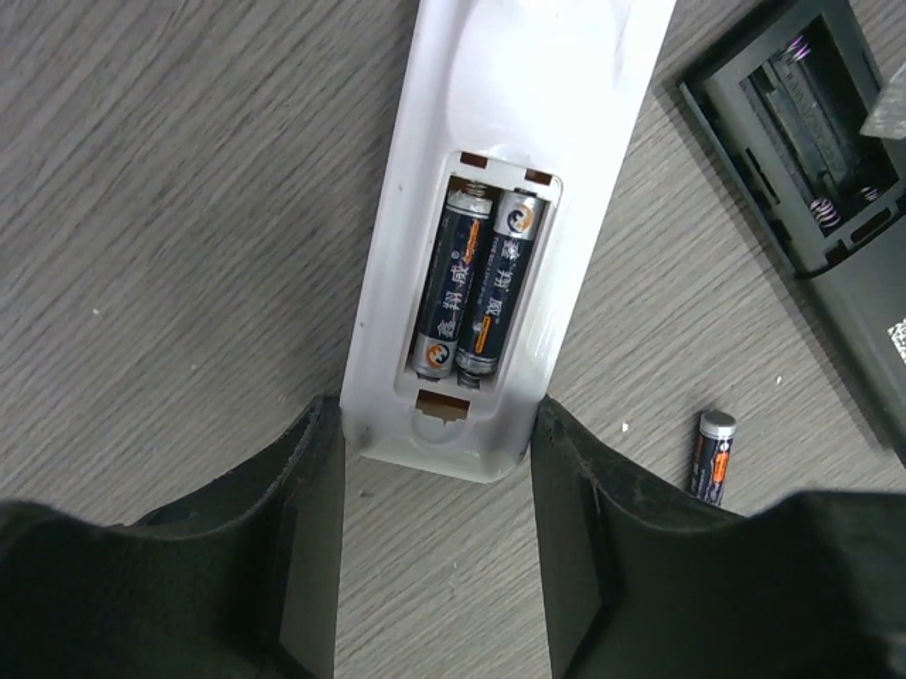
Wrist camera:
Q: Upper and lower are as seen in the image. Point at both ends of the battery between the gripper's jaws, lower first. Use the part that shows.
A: (427, 377) and (473, 182)
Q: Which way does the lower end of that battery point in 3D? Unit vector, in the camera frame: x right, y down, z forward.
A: (-0.23, 0.92, 0.31)
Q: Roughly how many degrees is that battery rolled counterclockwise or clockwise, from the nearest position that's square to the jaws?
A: clockwise by 15°
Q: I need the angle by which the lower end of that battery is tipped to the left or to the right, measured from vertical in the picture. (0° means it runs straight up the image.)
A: to the left by 13°
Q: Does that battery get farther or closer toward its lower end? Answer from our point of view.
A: farther
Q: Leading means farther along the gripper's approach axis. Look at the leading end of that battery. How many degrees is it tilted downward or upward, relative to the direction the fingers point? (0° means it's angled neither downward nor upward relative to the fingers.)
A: upward by 59°
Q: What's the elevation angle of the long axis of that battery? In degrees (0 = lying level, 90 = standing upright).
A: 1°
